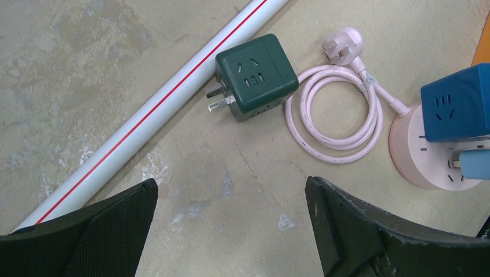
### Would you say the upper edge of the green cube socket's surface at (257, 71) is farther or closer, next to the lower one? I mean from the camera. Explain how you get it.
Normal (right, down, forward): [0.11, -0.12, -0.99]
Result: farther

